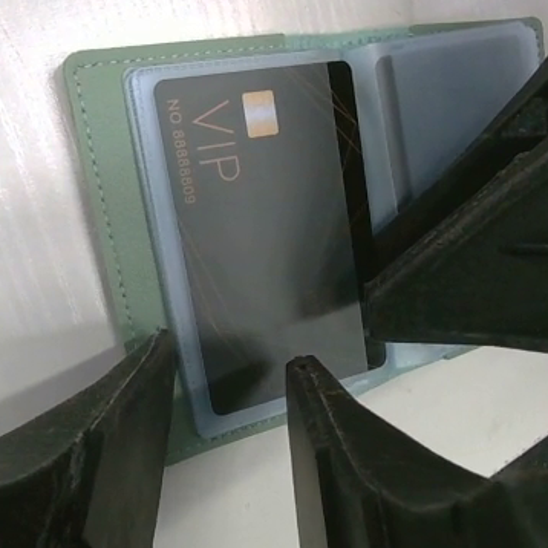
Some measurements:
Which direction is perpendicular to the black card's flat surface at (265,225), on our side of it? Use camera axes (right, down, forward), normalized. x=0.40, y=0.07, z=-0.91
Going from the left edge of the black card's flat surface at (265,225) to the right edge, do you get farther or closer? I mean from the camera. Farther.
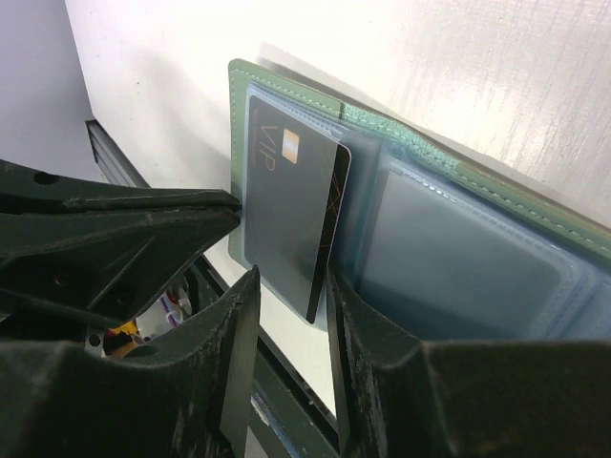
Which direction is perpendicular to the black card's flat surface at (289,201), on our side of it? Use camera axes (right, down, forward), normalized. x=-0.77, y=0.31, z=-0.55
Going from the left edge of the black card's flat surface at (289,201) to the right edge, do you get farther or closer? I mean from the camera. Closer.
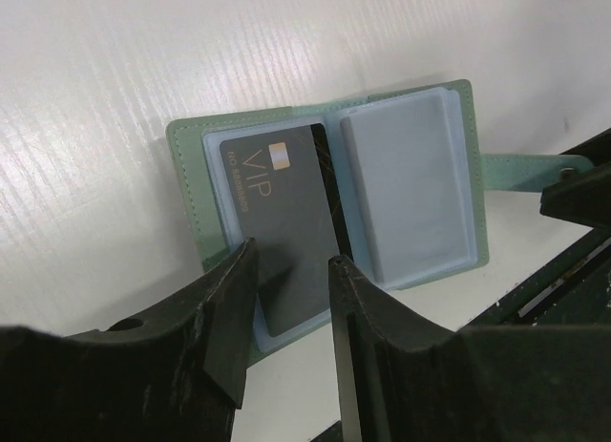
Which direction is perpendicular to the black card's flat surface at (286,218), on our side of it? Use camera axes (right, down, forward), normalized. x=0.47, y=0.06, z=-0.88
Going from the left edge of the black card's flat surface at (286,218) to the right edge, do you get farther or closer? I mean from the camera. Farther.
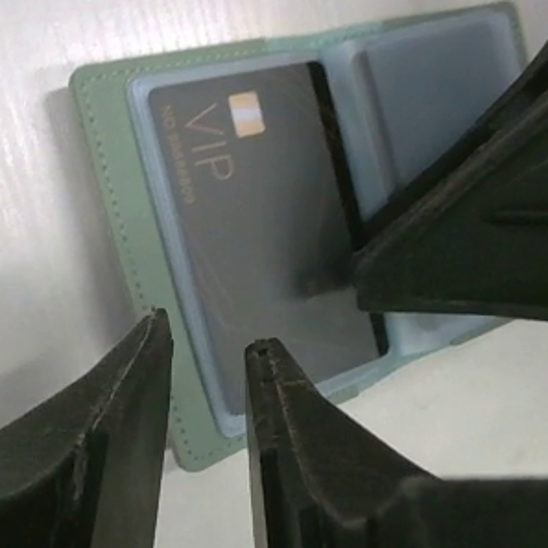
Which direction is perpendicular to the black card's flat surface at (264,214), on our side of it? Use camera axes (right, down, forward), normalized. x=0.43, y=-0.04, z=-0.90
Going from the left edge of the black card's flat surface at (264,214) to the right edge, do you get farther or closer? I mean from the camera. Farther.
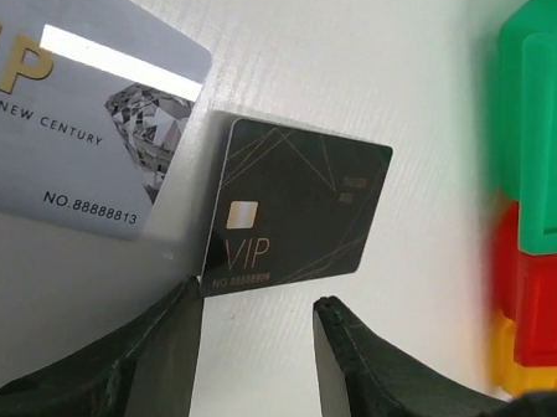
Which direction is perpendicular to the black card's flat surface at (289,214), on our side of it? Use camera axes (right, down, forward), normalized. x=0.64, y=0.34, z=-0.69
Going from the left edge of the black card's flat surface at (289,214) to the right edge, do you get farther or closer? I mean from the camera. Farther.
